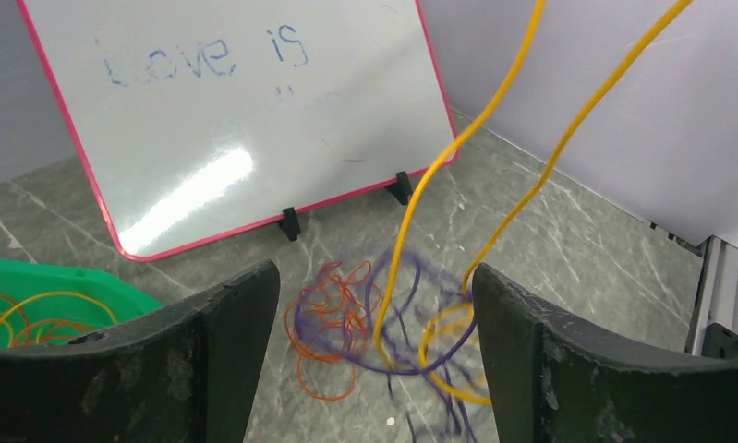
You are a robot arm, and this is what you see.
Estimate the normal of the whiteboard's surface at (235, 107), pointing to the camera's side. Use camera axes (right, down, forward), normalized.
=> [0.37, -0.02, -0.93]
